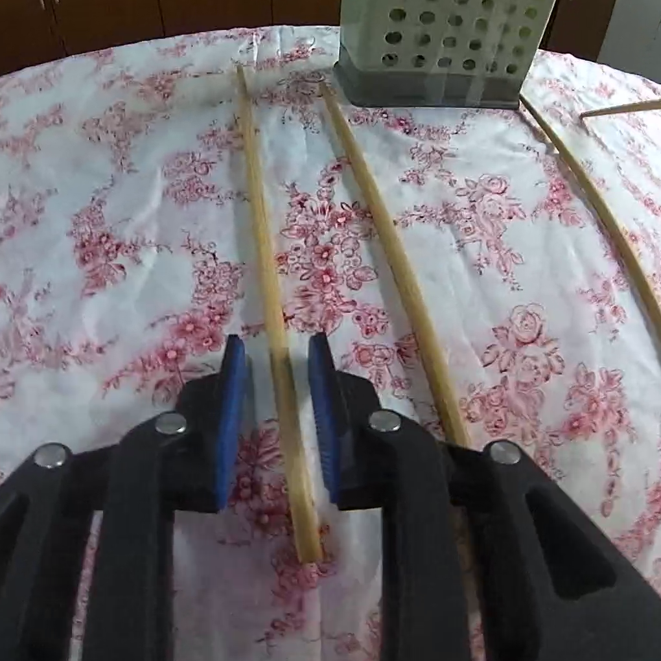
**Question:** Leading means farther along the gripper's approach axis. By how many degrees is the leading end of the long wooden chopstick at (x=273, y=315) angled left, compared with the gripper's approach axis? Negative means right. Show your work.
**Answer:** Ends: upper (x=239, y=64); lower (x=311, y=562)
Axis, lower to upper (right, down, forward): (-0.20, -0.89, 0.42)
Fingers: (-0.14, -0.45, 0.88)
Result: 9

